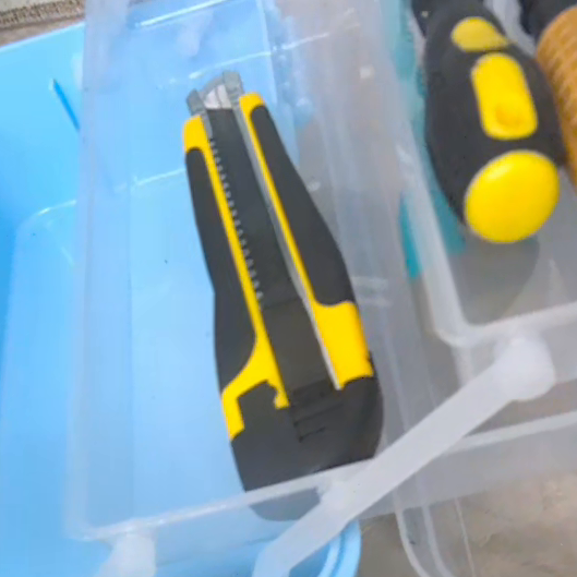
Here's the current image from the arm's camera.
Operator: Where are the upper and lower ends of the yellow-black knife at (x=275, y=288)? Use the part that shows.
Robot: (x=213, y=77) and (x=329, y=471)
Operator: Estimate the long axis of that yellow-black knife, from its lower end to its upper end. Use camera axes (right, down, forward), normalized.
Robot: [-0.21, -0.62, 0.75]
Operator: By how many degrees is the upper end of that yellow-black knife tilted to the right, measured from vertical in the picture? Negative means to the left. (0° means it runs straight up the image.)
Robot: -17
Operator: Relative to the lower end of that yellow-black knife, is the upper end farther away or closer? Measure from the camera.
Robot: farther away
